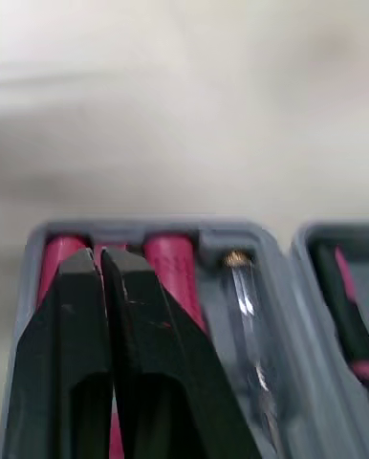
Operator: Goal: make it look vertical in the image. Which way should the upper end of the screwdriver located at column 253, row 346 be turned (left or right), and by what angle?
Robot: turn it 11 degrees right
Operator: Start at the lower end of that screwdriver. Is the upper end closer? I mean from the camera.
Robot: no
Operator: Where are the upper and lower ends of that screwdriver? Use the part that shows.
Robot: column 235, row 250 and column 273, row 458
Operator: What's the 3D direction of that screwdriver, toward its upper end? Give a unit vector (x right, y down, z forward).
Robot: [-0.07, -0.79, 0.60]
